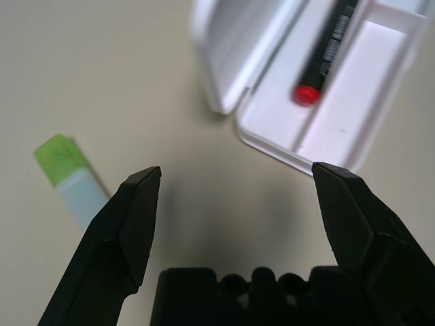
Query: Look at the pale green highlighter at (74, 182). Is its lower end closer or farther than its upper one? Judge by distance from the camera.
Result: closer
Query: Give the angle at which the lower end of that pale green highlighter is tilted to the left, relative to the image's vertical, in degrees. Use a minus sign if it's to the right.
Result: -30
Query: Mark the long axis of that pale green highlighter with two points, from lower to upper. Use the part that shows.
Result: (98, 223) and (49, 138)
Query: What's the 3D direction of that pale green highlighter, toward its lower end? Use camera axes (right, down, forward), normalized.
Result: [0.59, 0.77, -0.24]
